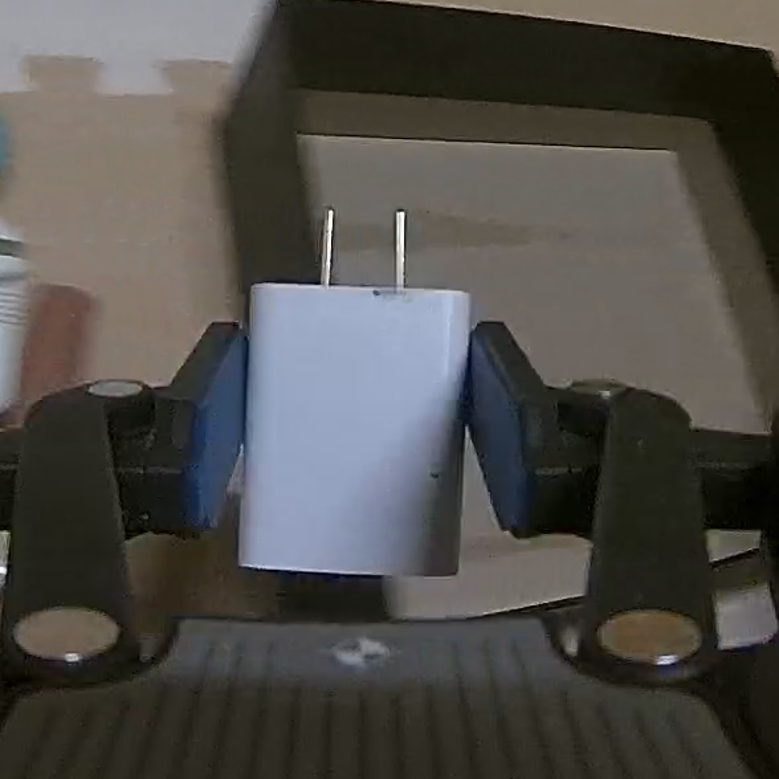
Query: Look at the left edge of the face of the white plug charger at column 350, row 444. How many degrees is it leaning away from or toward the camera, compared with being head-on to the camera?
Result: Away by 2 deg.
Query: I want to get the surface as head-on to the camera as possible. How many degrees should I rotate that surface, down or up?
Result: Turn it up by 9 deg.
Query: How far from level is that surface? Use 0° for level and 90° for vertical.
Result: 34 deg.
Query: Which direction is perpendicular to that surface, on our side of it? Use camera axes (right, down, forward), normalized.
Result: x=0.00, y=0.10, z=-0.99
